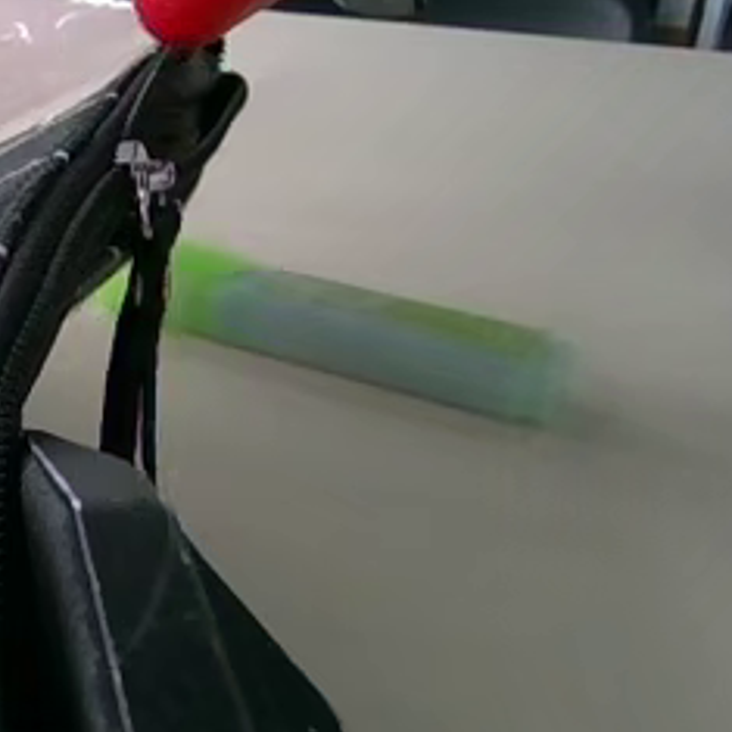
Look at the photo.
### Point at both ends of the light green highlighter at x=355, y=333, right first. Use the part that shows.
x=562, y=389 and x=166, y=282

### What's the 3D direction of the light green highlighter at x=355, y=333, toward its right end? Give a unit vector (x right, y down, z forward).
(0.94, 0.29, -0.20)

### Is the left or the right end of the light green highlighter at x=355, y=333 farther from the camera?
Left

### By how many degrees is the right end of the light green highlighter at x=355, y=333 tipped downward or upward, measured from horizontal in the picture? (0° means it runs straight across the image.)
Down by 15 degrees

